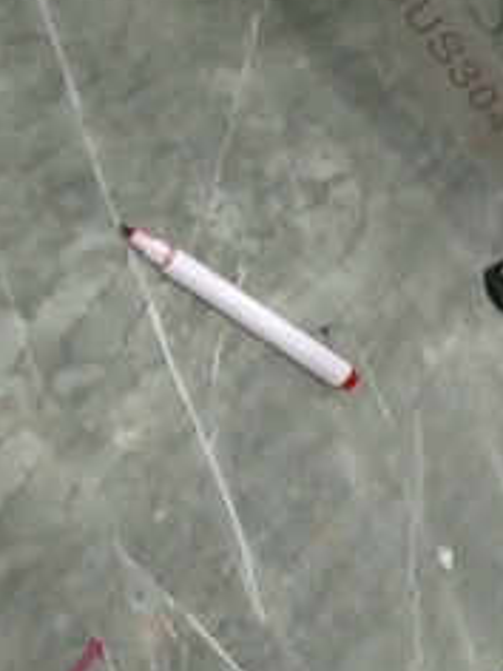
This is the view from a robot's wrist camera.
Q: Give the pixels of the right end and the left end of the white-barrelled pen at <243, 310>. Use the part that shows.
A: <356, 384> and <121, 228>
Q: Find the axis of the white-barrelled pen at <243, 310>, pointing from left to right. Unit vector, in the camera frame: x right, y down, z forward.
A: x=0.78, y=0.53, z=0.32
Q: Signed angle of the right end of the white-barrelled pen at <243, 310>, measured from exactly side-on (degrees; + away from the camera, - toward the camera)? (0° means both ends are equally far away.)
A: 18
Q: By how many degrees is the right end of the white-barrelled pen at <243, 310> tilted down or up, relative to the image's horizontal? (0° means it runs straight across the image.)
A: down by 34 deg
